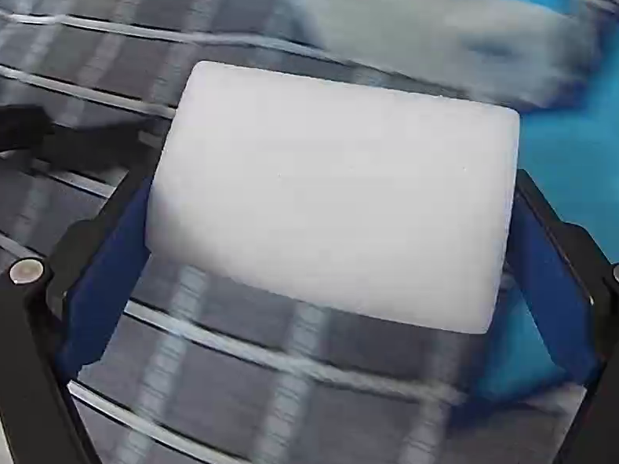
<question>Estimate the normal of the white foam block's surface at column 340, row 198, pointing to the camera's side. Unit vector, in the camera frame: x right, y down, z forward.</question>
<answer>(-0.16, -0.08, -0.98)</answer>
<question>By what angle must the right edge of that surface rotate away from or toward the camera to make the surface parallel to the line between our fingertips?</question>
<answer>turn it away from the camera by 7°</answer>
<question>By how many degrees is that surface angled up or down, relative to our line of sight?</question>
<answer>up by 8°</answer>
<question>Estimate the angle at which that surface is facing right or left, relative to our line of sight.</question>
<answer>left by 6°</answer>
